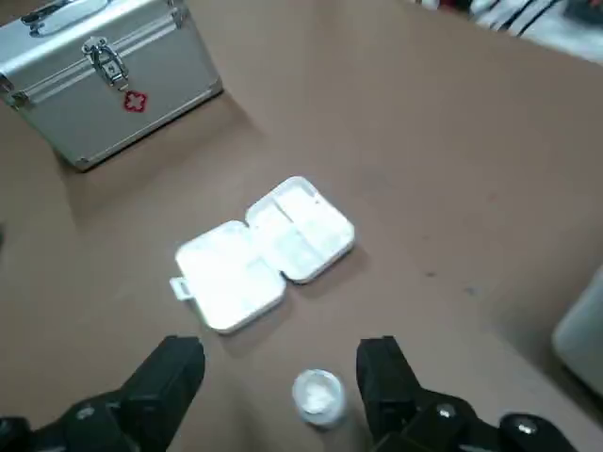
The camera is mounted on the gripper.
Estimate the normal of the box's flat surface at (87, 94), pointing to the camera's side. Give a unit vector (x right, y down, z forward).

x=0.53, y=0.60, z=-0.60

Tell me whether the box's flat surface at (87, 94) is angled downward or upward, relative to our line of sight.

down

